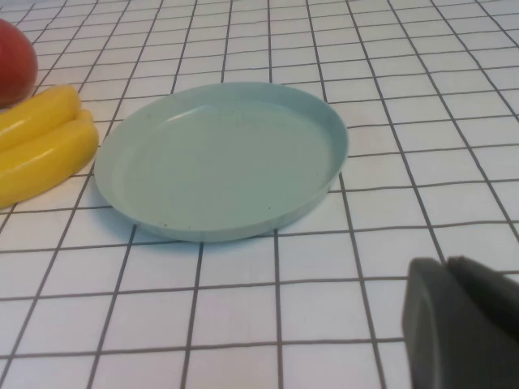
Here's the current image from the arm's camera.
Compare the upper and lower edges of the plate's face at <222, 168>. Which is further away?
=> The upper edge
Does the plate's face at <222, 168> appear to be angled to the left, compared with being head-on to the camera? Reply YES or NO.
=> YES
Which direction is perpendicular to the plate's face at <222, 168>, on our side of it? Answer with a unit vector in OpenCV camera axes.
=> x=-0.10, y=-0.76, z=-0.64
